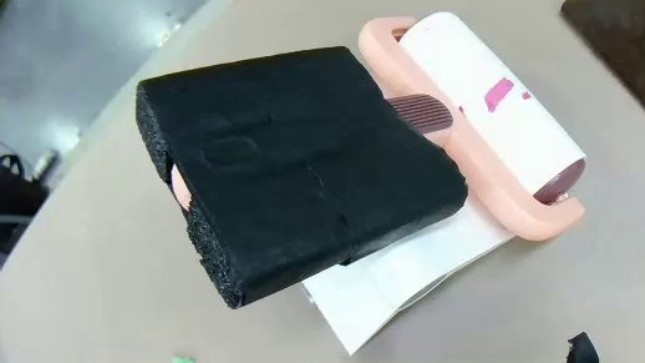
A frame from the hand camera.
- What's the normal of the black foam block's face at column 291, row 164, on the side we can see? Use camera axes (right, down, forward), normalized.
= (0.28, -0.57, -0.78)
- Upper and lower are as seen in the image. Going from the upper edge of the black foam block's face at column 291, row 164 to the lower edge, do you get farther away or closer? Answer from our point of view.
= closer
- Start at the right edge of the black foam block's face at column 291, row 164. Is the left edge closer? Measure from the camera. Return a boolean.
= true
